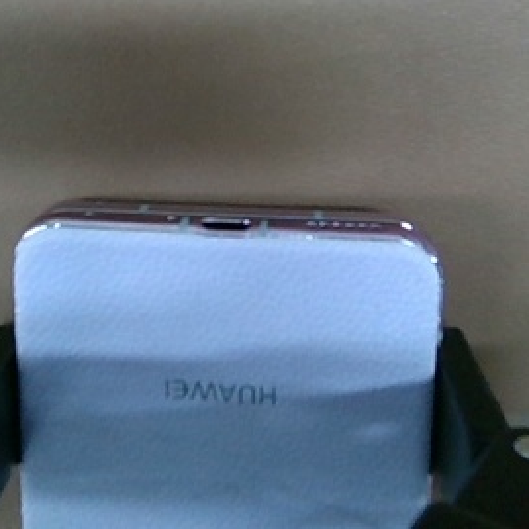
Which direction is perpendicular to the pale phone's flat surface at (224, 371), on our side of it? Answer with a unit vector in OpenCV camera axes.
x=-0.06, y=0.35, z=-0.94
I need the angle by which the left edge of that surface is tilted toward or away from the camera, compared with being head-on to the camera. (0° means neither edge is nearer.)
7 deg away from the camera.
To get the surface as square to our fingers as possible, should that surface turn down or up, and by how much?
Turn it 1 deg up.
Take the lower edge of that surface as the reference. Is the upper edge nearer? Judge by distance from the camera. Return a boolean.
True
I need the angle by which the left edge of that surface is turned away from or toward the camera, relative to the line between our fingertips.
2 deg away from the camera.
